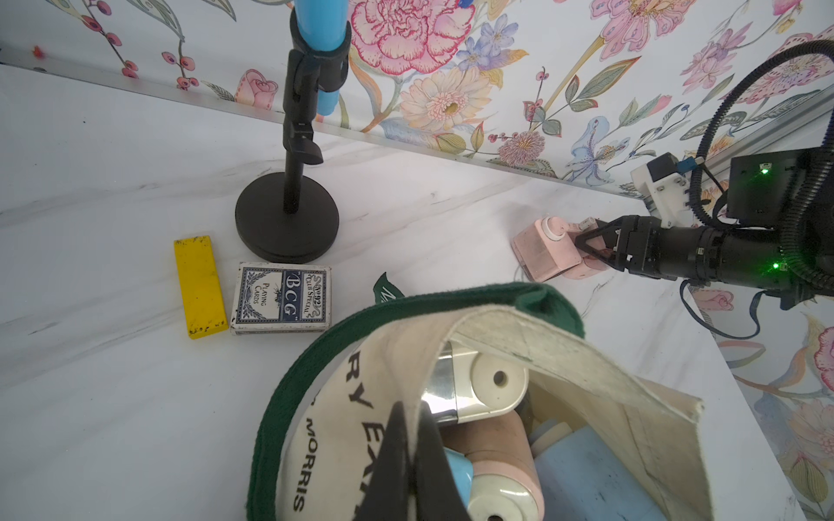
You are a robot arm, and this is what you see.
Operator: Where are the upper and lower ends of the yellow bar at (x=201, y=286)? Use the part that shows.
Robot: (x=192, y=237) and (x=210, y=334)
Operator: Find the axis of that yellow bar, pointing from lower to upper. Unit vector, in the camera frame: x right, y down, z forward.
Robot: (-0.39, -0.89, 0.25)
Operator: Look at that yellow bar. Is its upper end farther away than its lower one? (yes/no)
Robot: yes
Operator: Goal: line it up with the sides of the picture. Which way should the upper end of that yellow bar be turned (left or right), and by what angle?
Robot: turn it 11 degrees right
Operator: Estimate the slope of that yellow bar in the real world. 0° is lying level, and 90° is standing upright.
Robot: 1 degree
